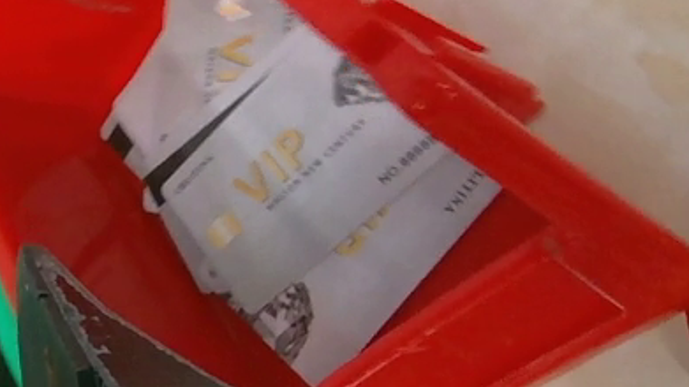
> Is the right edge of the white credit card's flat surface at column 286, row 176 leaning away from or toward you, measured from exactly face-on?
toward me
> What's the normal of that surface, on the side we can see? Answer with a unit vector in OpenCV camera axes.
x=-0.44, y=-0.07, z=-0.89
